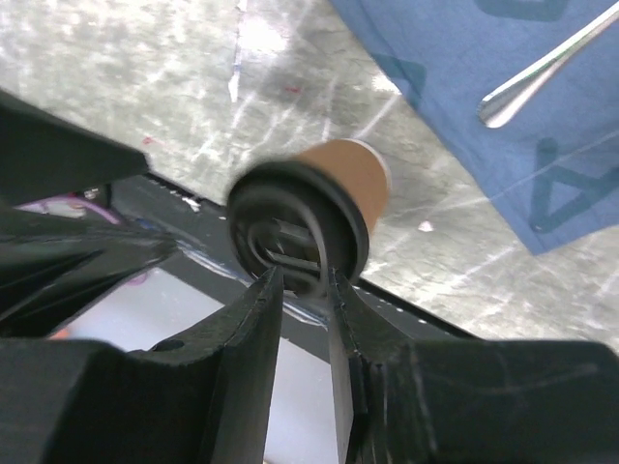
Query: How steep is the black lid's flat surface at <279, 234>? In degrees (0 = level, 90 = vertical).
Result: 3 degrees
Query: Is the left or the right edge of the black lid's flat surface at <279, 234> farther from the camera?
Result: left
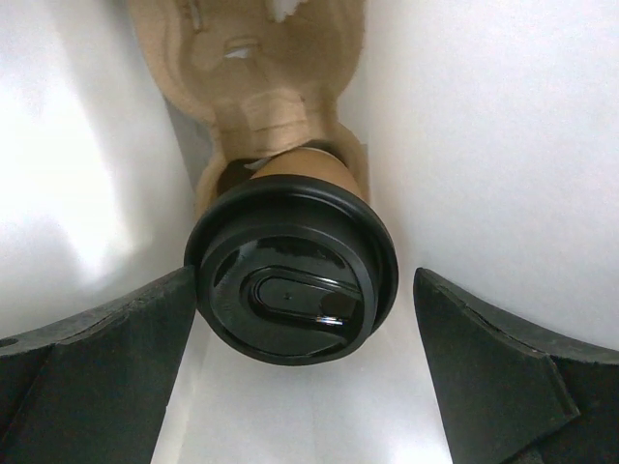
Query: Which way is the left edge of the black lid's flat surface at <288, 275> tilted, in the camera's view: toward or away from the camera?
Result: away
